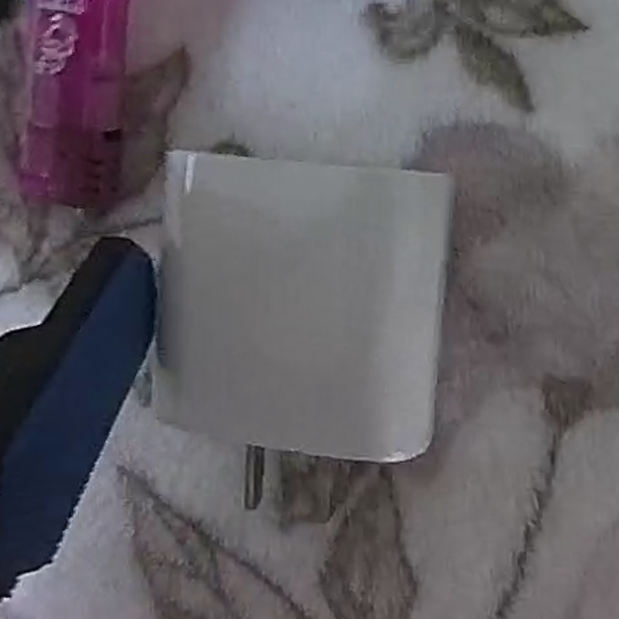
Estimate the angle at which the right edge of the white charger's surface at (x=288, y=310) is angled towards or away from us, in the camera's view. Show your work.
Normal (right, down, forward): [-0.19, 0.14, -0.97]
Result: 13 degrees towards
